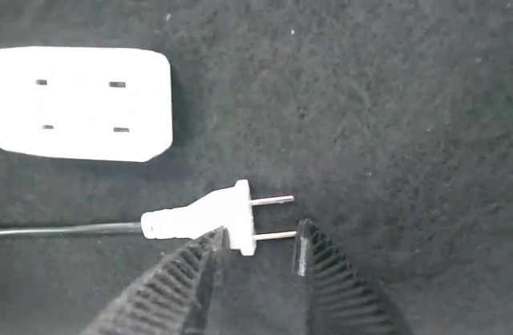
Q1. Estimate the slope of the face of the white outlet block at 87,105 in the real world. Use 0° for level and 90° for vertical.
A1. 4°.

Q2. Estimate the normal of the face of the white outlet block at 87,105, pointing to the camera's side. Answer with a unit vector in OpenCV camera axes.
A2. [0.00, 0.24, -0.97]

